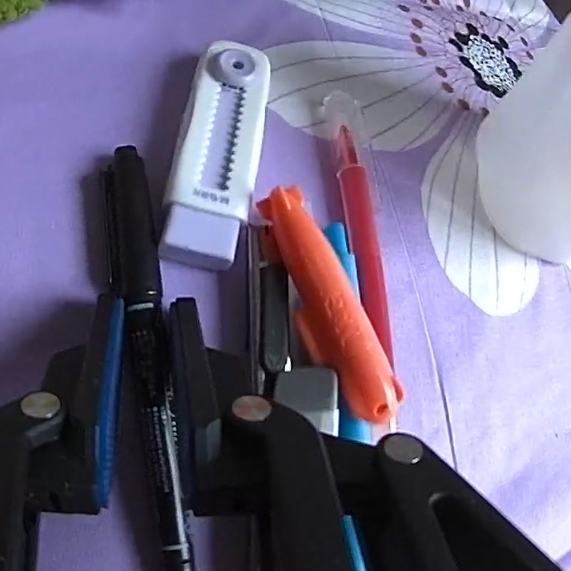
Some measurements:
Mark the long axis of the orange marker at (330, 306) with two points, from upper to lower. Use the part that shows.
(274, 188) and (381, 425)
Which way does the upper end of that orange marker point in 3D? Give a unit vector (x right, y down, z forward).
x=-0.41, y=-0.90, z=0.16
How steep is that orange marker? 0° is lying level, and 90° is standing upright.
1 deg
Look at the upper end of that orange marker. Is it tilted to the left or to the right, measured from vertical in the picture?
to the left
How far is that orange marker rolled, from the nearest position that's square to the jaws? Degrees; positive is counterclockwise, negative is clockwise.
26
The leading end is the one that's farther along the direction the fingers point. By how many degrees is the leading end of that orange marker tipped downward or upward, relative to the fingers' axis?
47 deg upward
